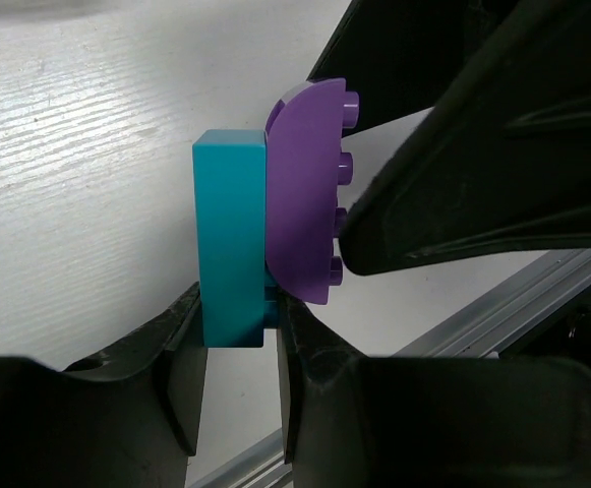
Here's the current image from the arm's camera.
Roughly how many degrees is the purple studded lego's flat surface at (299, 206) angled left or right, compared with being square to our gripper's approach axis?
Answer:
Right by 1 degree.
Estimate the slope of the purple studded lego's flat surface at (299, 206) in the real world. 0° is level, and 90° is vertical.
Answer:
29 degrees.
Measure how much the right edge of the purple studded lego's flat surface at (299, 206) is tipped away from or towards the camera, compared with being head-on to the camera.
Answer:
Away by 6 degrees.
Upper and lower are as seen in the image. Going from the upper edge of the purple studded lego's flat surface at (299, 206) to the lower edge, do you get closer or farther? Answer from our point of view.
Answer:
Farther.
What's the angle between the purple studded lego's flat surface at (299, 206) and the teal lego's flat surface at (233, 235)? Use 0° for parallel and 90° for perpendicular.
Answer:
2 degrees.
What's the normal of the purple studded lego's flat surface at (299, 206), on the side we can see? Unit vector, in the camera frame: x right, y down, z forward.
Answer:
(0.09, 0.37, -0.93)
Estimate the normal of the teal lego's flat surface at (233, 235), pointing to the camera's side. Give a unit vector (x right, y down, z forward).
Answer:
(0.09, 0.39, -0.91)
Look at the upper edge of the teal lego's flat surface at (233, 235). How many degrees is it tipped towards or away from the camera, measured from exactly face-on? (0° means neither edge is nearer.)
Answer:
Towards by 22 degrees.
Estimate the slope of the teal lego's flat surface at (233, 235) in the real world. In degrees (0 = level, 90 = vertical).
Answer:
30 degrees.
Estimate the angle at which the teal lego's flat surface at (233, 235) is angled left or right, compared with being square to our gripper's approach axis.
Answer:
Right by 1 degree.
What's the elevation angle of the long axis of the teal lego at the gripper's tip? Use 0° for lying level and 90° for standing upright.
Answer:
19 degrees.
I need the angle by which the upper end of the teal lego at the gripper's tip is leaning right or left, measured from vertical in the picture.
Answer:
Left by 1 degree.
